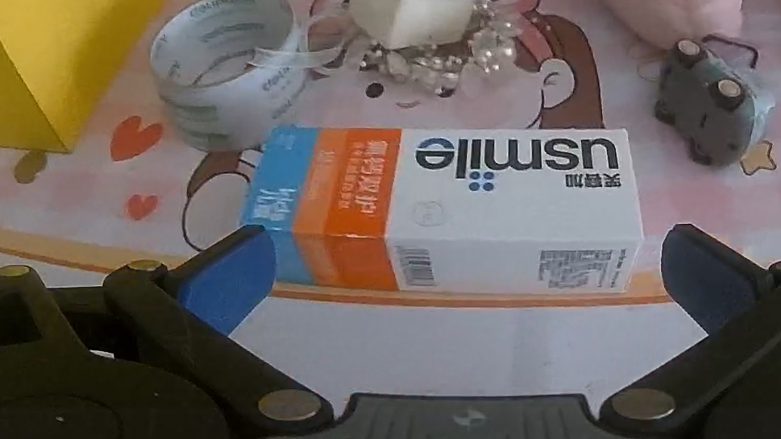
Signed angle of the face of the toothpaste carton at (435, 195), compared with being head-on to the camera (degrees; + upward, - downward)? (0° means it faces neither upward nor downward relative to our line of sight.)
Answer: 35
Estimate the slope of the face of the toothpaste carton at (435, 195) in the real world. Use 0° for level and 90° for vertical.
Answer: 1 degree
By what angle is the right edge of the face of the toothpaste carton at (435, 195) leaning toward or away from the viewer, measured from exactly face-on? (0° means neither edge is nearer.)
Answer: toward the viewer by 6 degrees
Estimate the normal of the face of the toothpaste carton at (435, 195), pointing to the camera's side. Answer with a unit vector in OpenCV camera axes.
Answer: [-0.14, -0.55, -0.83]
